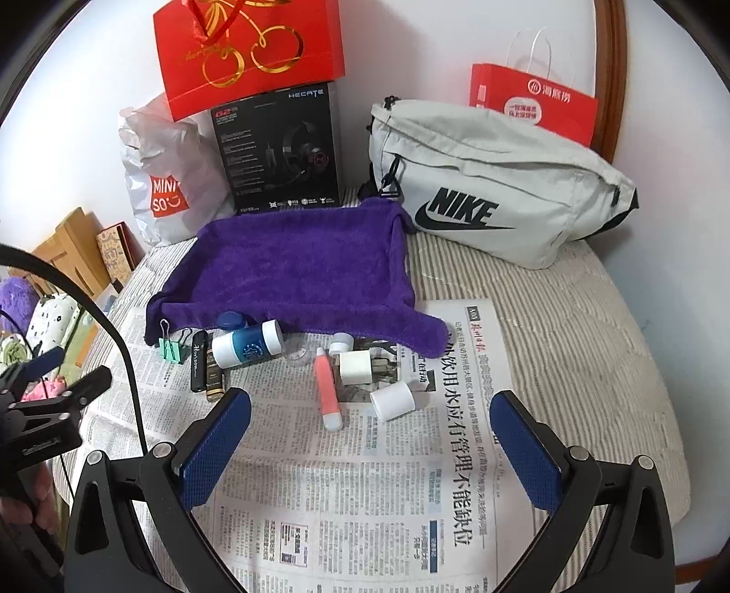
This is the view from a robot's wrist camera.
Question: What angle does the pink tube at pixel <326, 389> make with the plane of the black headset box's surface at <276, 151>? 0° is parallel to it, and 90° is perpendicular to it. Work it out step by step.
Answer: Ends: upper <320, 347>; lower <334, 431>
Axis, lower to upper (right, down, forward): (-0.21, -0.69, 0.69)
Other normal: (-0.03, 0.72, -0.69)
Result: 76°

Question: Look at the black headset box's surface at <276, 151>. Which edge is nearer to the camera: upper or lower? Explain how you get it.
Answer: Normal (right, down, forward): (-0.03, 0.72, -0.69)
Result: upper

